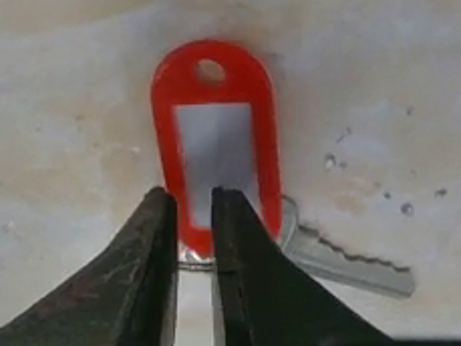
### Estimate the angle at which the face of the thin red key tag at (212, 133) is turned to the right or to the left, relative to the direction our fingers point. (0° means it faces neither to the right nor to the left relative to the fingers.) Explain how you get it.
Normal (right, down, forward): (0.02, 0.61, -0.79)
Fingers: (-0.01, -0.83, 0.56)
Result: 0 degrees

